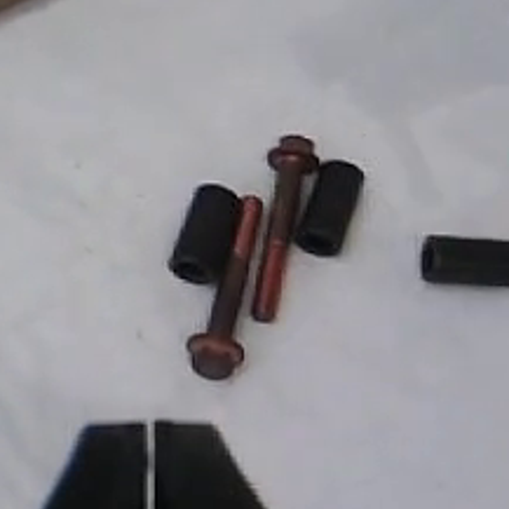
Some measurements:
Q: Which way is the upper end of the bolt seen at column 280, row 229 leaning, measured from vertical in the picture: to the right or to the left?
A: Right
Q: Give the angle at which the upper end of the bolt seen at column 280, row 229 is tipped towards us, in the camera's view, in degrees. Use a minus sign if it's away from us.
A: -29
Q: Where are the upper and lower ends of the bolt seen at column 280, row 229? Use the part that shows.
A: column 298, row 136 and column 263, row 322
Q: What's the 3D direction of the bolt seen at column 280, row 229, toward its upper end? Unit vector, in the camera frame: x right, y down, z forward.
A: [0.18, -0.87, 0.46]
